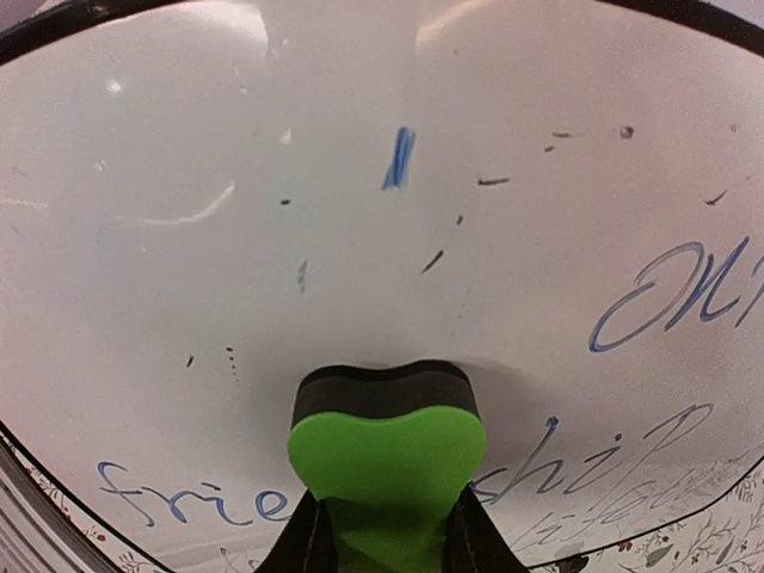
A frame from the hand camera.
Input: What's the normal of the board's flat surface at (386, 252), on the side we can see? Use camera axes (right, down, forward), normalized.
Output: x=0.05, y=0.59, z=-0.81
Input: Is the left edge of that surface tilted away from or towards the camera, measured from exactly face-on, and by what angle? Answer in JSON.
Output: {"direction": "towards", "degrees": 4}
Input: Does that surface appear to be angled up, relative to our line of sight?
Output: No.
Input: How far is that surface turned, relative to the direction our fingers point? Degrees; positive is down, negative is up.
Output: 11
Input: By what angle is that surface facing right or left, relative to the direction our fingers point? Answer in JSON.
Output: {"direction": "right", "degrees": 3}
